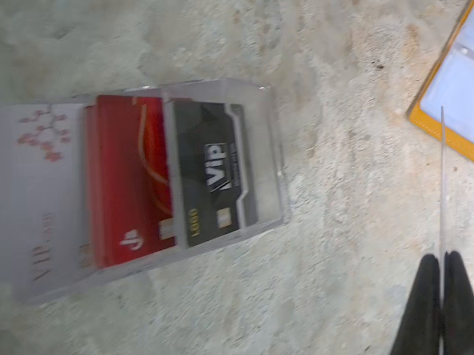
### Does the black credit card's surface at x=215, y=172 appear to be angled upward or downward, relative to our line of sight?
upward

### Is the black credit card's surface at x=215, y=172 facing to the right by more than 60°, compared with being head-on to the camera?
no

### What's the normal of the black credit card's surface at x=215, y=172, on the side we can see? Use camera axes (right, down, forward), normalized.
x=0.68, y=-0.17, z=-0.71

